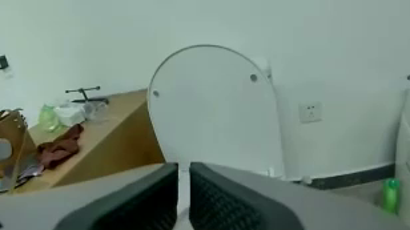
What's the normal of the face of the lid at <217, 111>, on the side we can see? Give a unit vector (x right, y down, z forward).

[-0.26, 0.44, -0.86]

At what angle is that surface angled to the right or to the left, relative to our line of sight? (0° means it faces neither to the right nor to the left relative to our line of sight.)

13° left

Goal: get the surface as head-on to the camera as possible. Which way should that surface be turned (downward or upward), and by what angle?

turn it 26° up

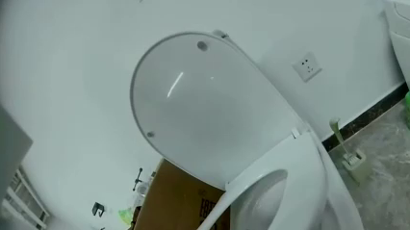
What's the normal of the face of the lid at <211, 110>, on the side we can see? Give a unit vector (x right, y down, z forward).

[-0.29, 0.39, -0.87]

